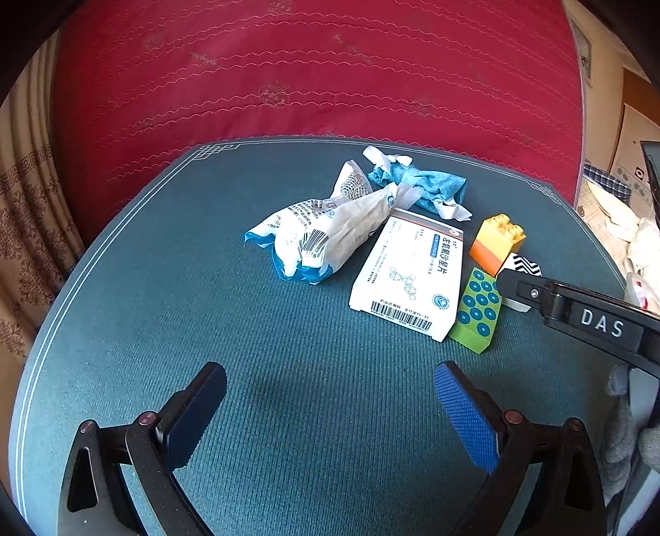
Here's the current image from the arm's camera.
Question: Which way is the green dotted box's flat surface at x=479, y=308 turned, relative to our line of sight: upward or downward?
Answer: upward

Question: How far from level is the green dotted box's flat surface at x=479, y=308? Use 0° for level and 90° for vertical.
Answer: 0 deg

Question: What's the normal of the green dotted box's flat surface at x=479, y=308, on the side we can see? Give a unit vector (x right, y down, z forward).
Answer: [0.03, -0.70, -0.71]

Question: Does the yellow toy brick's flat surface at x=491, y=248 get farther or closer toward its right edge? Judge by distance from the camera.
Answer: closer

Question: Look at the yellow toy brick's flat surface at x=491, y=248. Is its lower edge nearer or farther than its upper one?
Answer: farther

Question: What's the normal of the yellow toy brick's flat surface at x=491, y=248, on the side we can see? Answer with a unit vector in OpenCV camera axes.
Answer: [-0.86, 0.32, -0.39]

